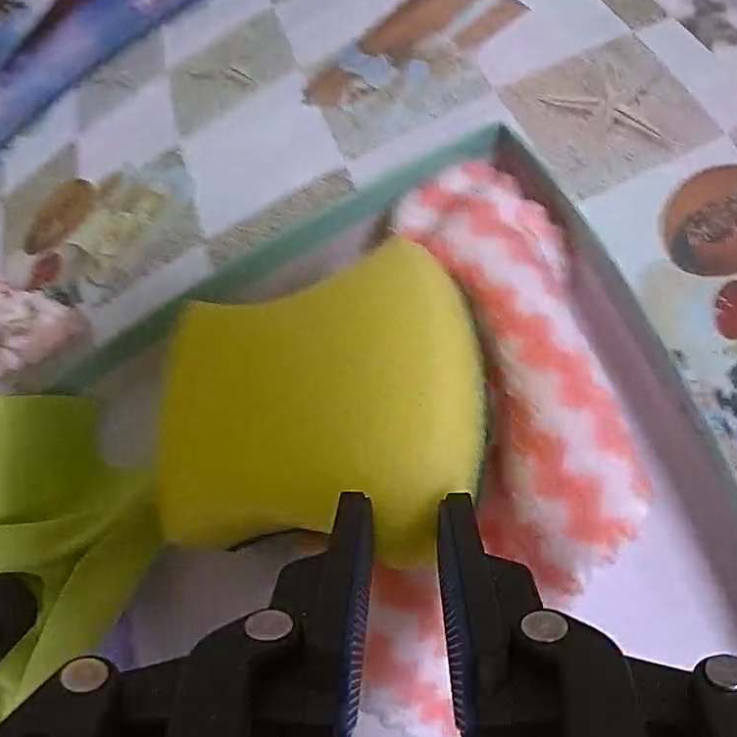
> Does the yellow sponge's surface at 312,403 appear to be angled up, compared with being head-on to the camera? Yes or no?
yes
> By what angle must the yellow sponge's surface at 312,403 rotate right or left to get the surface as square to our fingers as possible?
turn it right by 31 deg
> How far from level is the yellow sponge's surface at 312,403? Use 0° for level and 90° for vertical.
11 deg
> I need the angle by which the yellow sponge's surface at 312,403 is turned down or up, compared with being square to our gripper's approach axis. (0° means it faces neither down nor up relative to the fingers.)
up by 29 deg
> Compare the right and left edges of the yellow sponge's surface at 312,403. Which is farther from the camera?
left
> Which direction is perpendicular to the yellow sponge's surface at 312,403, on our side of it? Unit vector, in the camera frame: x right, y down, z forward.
x=-0.50, y=-0.20, z=-0.84
